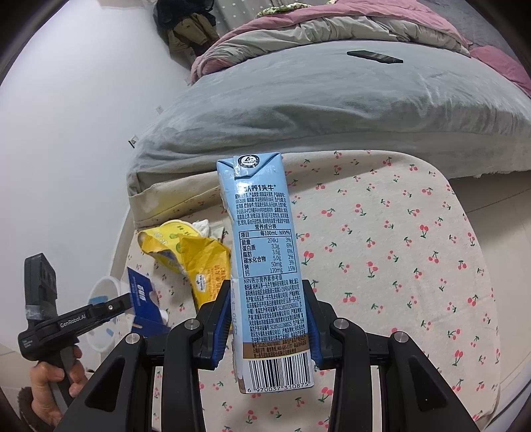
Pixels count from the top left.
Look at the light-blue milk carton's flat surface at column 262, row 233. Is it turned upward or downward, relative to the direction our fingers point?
upward
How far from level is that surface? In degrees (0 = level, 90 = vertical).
30 degrees
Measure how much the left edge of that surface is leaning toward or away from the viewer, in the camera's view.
6 degrees toward the viewer
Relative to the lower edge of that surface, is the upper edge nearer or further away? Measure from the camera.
further away
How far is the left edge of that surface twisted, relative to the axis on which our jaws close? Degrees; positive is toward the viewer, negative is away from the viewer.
7
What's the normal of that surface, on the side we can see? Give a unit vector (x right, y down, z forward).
x=0.12, y=-0.34, z=-0.93
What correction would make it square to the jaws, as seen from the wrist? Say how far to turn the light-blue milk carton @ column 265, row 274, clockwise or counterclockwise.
turn it 7 degrees clockwise
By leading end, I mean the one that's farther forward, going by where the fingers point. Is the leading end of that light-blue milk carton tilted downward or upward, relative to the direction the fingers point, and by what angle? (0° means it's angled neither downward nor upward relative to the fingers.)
59 degrees upward
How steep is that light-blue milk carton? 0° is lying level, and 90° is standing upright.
15 degrees
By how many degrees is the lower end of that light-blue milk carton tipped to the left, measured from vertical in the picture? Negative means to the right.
-6
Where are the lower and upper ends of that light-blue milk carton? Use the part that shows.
column 279, row 392 and column 252, row 154
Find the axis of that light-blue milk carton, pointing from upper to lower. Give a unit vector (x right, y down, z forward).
x=0.11, y=0.93, z=-0.36
